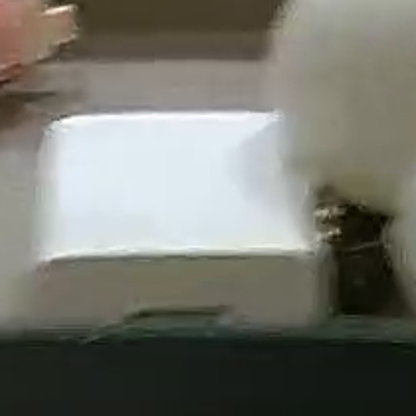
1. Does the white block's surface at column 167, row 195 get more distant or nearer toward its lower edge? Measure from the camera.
nearer
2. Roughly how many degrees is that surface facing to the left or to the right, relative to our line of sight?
left by 2°
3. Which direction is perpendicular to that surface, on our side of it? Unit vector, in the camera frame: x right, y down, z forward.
(0.00, -0.86, -0.50)
